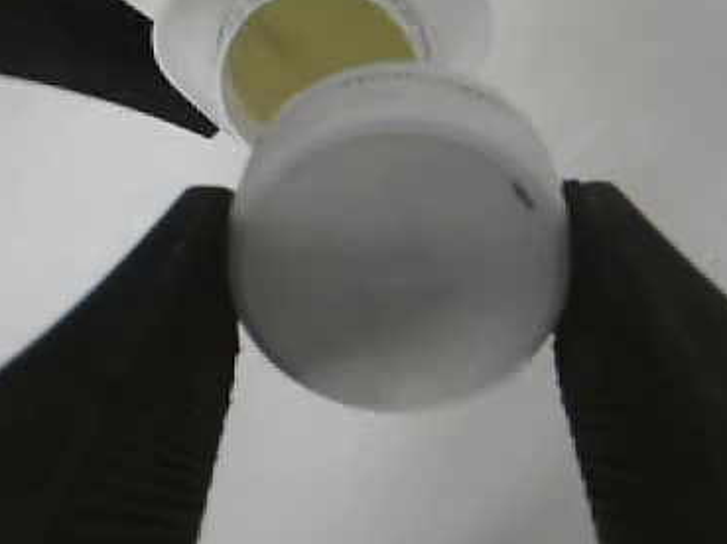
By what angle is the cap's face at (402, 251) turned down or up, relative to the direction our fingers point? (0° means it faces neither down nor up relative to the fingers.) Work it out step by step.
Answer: Normal (right, down, forward): (-0.04, 0.50, -0.86)
Fingers: (0.01, -0.60, 0.80)
Result: up by 7°
